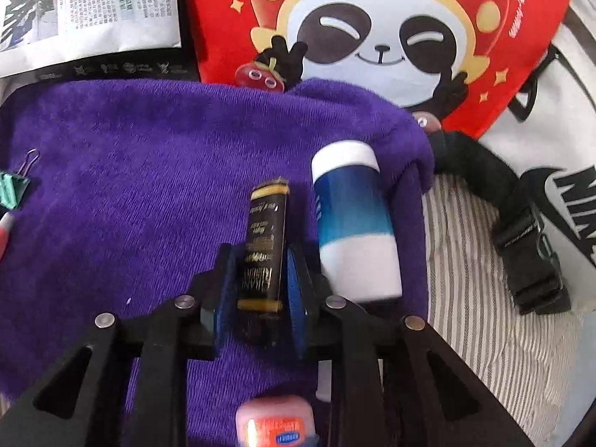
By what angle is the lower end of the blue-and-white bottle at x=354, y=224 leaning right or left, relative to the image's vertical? 9° right
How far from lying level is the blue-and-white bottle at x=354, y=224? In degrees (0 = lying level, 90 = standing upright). 2°
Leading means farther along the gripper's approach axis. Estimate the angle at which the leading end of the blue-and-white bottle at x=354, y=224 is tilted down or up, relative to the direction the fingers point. 45° up
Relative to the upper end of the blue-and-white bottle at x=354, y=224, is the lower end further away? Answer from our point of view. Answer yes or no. No
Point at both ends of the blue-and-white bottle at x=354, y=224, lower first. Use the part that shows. x=364, y=307 and x=338, y=141
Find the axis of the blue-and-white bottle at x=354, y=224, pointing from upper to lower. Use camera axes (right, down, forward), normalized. [0.07, 0.93, -0.37]
